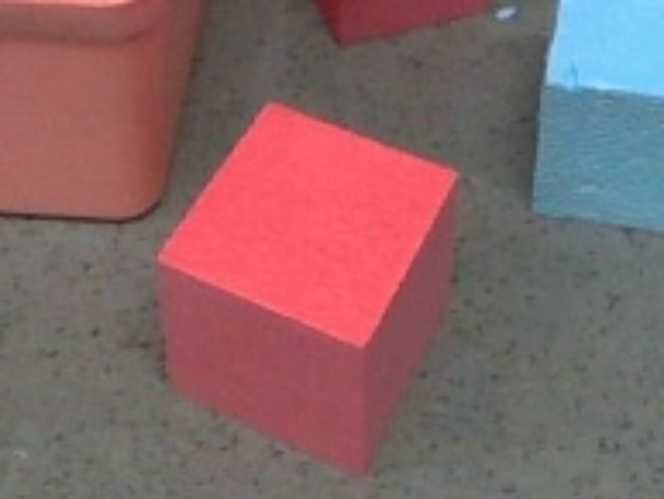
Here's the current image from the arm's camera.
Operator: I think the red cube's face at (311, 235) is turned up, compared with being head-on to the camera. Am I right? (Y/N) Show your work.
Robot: Normal (right, down, forward): (0.00, -0.58, -0.82)
Result: Y
